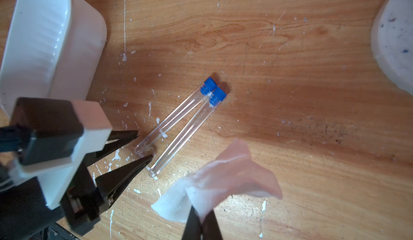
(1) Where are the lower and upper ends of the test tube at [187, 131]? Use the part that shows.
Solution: [150, 176] and [222, 90]
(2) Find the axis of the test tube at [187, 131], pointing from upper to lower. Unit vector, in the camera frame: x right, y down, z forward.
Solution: [-0.66, 0.71, 0.24]
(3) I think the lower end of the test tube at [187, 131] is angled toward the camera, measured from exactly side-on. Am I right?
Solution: no
